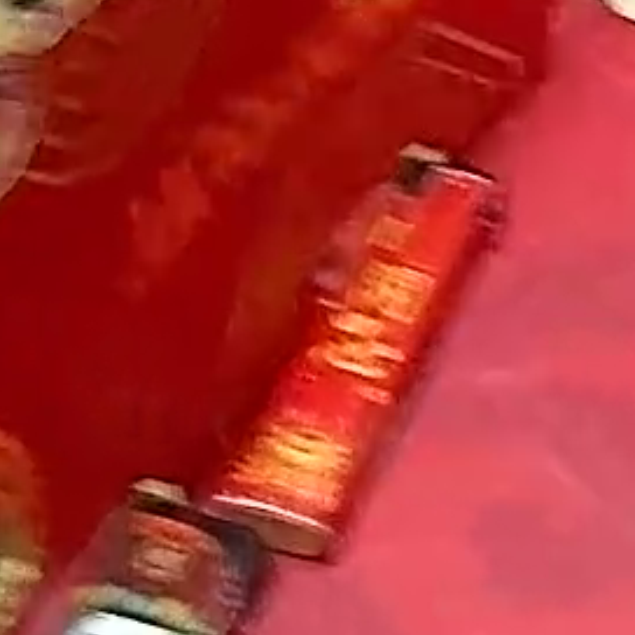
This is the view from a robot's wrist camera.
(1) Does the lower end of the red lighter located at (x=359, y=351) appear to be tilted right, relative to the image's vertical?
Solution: No.
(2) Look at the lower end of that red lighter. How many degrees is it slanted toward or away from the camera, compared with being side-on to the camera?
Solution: Toward by 34 degrees.
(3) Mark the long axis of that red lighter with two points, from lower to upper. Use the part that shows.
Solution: (x=260, y=544) and (x=464, y=162)
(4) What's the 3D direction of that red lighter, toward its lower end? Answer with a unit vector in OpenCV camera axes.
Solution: x=-0.41, y=0.72, z=-0.56
